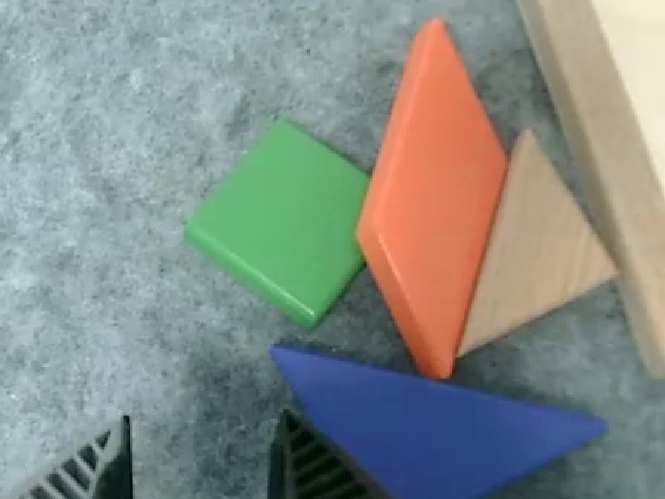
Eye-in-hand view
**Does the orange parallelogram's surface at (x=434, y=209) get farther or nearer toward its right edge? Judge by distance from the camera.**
farther

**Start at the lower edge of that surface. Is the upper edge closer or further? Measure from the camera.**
further

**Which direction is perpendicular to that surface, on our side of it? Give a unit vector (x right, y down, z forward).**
[0.59, -0.15, -0.80]

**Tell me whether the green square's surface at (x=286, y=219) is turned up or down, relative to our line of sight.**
up

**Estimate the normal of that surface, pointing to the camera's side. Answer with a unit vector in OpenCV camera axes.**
[0.05, -0.33, -0.94]

